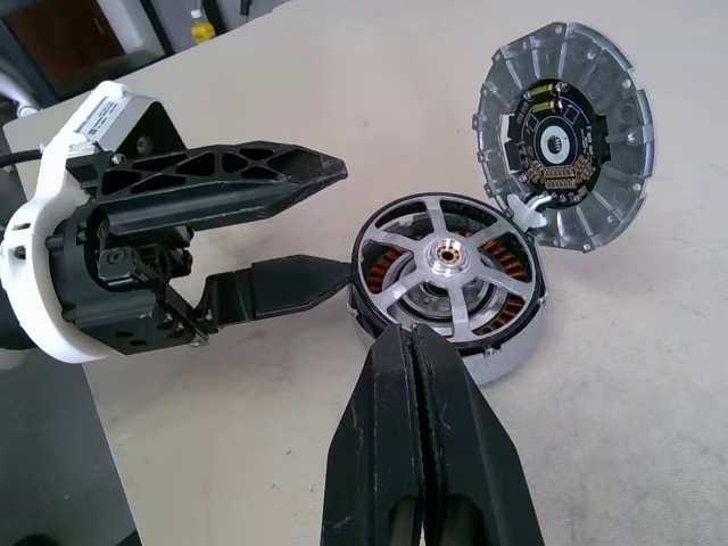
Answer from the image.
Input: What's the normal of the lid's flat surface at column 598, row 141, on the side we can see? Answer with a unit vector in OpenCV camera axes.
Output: [-0.89, 0.38, -0.27]
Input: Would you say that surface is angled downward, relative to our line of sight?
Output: Yes
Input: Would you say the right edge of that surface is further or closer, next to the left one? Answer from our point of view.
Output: Closer
